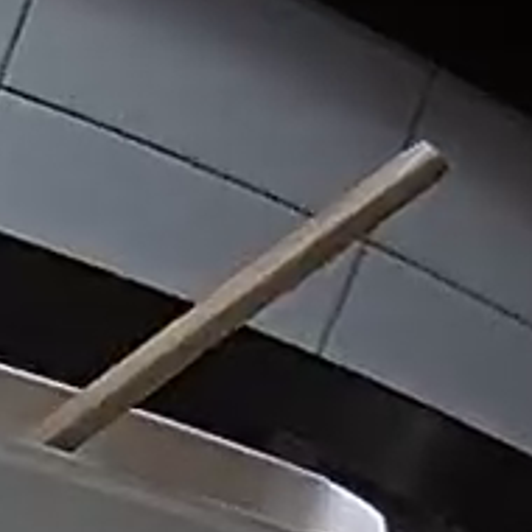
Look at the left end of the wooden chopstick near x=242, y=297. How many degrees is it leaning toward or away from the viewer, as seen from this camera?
2 deg toward

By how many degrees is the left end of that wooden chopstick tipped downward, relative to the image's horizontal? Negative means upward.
37

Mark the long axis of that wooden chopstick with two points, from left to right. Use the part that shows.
x=43, y=447 and x=441, y=152

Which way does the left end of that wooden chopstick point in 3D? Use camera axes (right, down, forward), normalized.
x=-0.79, y=0.61, z=-0.06

